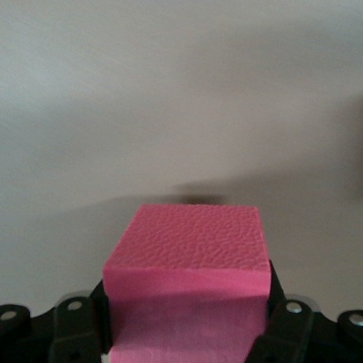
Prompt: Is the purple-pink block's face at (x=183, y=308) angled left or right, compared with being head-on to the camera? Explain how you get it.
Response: Normal (right, down, forward): (-0.13, 0.32, -0.94)
Result: left

